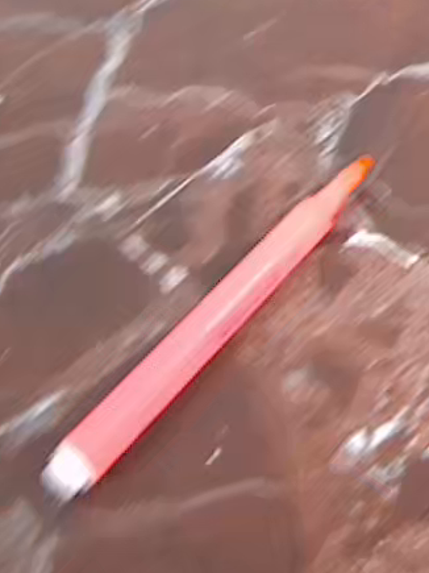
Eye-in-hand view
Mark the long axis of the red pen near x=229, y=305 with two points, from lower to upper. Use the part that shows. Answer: x=50, y=492 and x=369, y=158
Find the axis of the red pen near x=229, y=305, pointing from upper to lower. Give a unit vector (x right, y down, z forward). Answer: [-0.69, 0.68, -0.24]
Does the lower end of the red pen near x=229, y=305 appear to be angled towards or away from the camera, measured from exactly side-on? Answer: towards the camera
